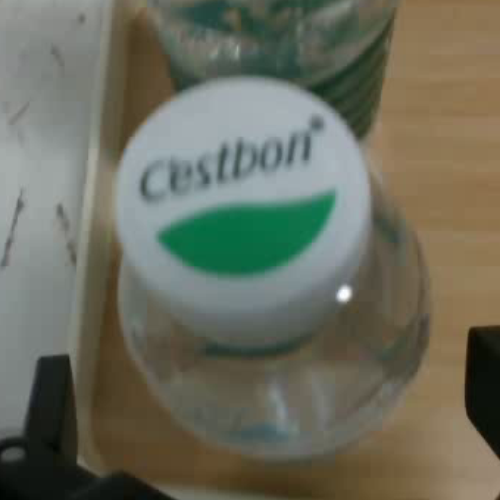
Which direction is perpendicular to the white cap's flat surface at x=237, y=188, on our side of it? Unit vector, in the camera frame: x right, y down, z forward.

x=-0.06, y=-0.24, z=-0.97

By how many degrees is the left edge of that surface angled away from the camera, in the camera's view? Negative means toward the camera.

4

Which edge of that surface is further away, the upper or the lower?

The upper edge

